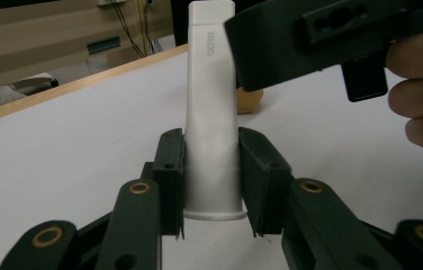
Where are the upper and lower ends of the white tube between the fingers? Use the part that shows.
(x=207, y=0) and (x=216, y=220)
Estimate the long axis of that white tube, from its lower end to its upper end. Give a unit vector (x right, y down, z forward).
x=-0.04, y=-0.98, z=0.19
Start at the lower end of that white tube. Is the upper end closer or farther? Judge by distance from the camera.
Farther.
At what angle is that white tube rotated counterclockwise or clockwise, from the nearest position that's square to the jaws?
1 degree counterclockwise.
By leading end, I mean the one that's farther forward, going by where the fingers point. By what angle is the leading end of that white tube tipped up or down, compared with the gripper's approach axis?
61 degrees up.
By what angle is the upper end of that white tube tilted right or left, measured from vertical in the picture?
2 degrees left.
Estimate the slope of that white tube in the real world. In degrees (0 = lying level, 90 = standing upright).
42 degrees.
